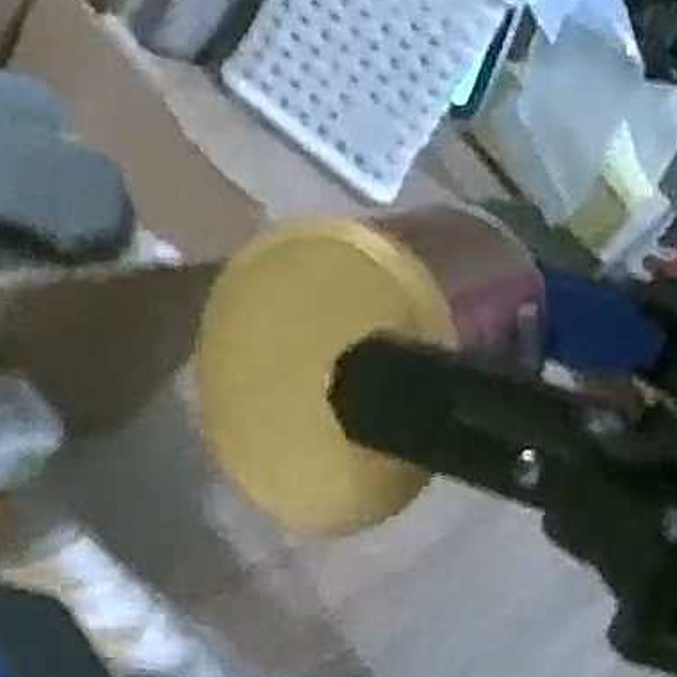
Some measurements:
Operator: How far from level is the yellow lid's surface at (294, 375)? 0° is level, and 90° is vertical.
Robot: 82°
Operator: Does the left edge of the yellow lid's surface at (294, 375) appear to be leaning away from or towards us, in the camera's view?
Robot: away
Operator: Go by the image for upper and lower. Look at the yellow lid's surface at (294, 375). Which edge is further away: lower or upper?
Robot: lower
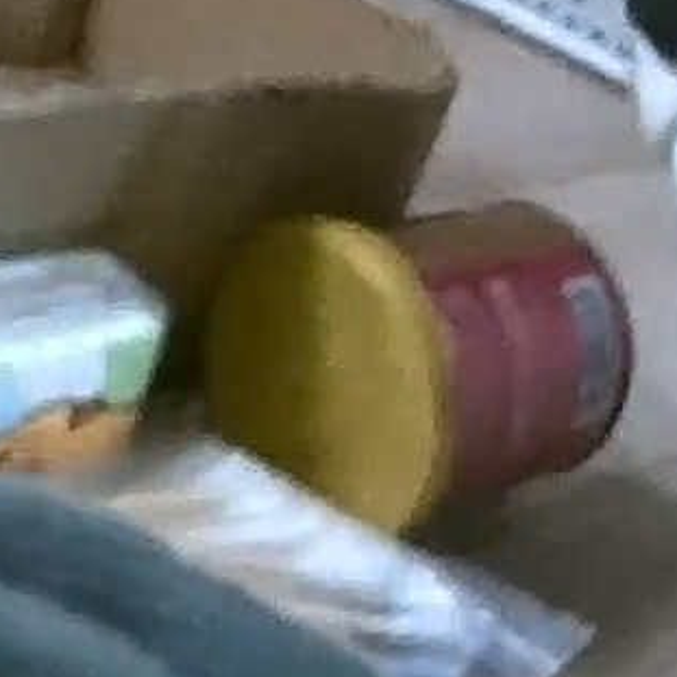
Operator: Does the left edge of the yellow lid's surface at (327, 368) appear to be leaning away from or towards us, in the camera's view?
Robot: away
